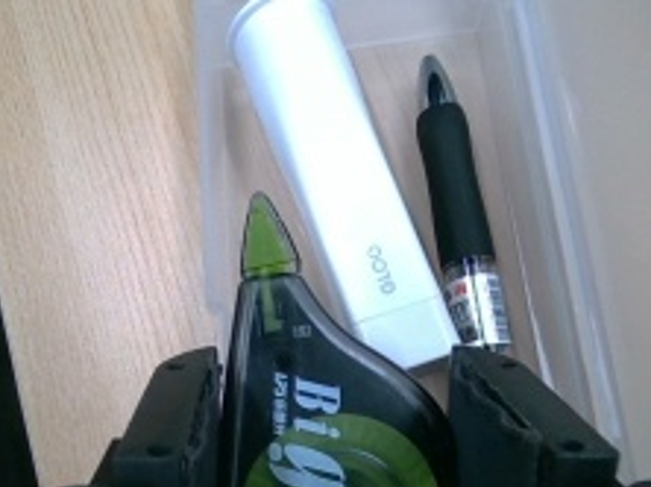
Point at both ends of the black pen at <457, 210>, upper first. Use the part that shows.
<428, 56> and <485, 354>
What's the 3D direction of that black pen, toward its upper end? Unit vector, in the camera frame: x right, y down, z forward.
x=-0.12, y=-0.90, z=0.41
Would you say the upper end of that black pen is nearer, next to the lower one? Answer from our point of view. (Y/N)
N
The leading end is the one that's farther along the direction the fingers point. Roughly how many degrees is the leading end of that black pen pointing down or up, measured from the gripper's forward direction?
up by 57°
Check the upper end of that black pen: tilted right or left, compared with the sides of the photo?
left
